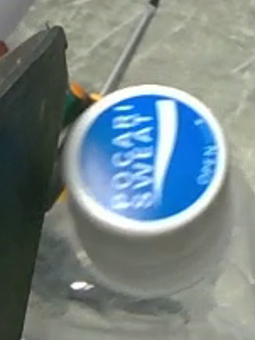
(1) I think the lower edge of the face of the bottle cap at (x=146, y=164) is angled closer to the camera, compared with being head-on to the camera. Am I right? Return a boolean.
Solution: true
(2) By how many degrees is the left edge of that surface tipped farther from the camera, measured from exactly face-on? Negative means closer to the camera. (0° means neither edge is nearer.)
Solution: 7
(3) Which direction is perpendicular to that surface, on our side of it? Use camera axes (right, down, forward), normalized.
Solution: [-0.13, -0.41, -0.90]
